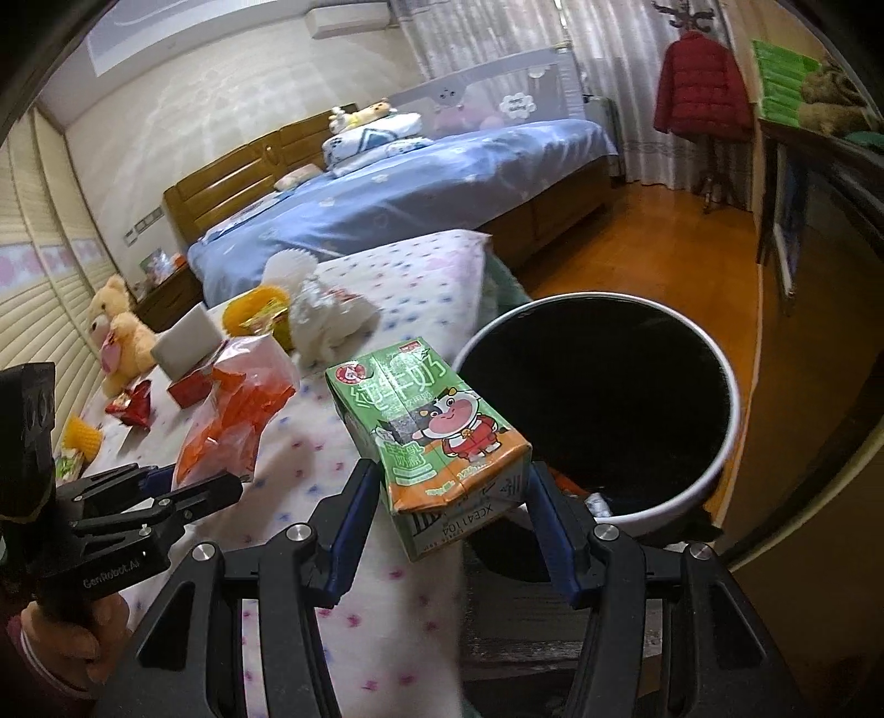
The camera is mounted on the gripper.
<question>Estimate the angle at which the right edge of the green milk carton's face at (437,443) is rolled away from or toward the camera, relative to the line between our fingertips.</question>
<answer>Toward the camera by 5°.</answer>
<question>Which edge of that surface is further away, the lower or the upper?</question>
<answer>The upper edge.</answer>
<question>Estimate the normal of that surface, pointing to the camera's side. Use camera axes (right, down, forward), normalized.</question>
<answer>(-0.10, -0.75, -0.66)</answer>
